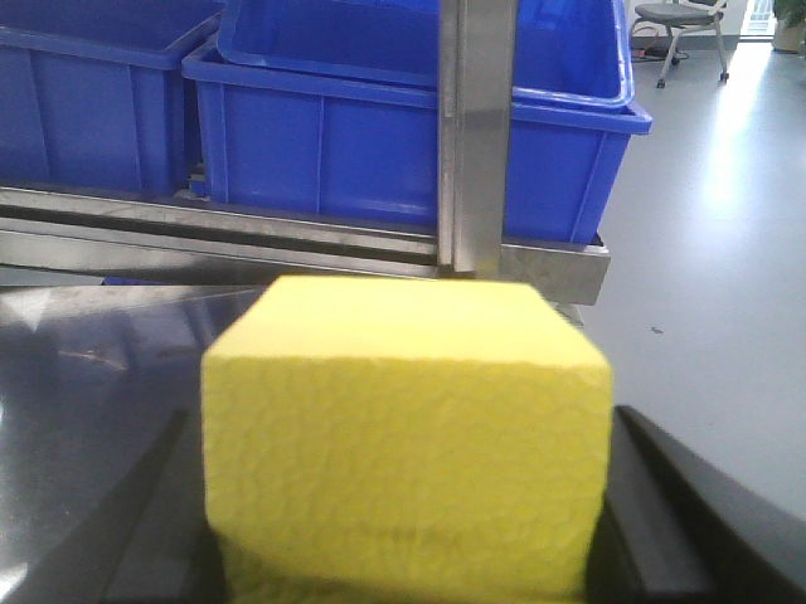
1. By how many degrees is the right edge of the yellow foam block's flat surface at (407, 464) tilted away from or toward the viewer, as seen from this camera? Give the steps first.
Normal (right, down, forward): [0.03, 0.31, -0.95]
Result: Away by 2 deg
